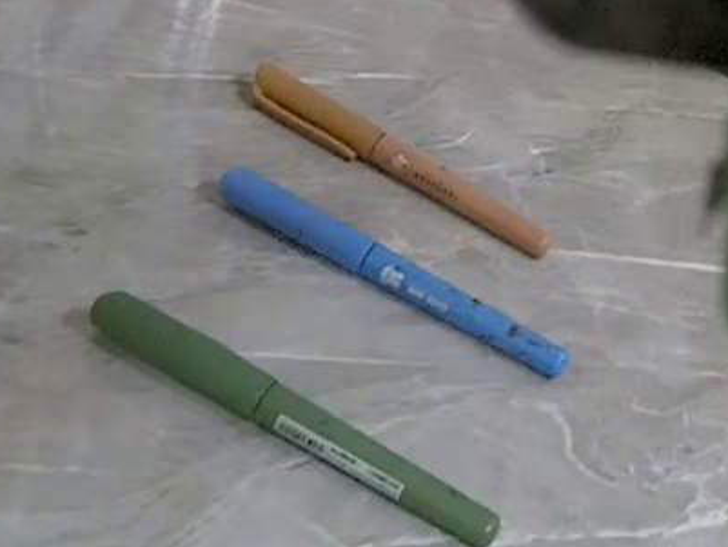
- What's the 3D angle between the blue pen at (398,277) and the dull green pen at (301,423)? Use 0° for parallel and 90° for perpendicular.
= 3°.
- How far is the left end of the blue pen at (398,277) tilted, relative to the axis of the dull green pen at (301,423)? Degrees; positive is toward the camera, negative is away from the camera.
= 3
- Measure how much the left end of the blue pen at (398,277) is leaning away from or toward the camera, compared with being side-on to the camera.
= 11° away from the camera.
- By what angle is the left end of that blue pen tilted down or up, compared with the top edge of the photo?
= 29° up.
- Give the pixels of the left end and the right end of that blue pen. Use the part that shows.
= (221,179) and (564,368)
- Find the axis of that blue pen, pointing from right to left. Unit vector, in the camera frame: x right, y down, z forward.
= (-0.85, -0.48, 0.20)
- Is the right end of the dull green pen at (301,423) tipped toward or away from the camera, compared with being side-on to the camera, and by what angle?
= 14° toward the camera.
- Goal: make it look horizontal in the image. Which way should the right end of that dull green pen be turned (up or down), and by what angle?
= Turn it 30° up.
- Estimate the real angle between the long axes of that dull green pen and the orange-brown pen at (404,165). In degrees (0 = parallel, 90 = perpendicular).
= 2°.
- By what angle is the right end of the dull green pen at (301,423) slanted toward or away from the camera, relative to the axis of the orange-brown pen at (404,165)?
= 2° toward the camera.
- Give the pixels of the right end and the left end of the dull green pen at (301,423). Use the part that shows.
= (495,535) and (94,302)
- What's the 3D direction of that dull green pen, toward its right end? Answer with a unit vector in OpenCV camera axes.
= (0.83, 0.49, -0.26)
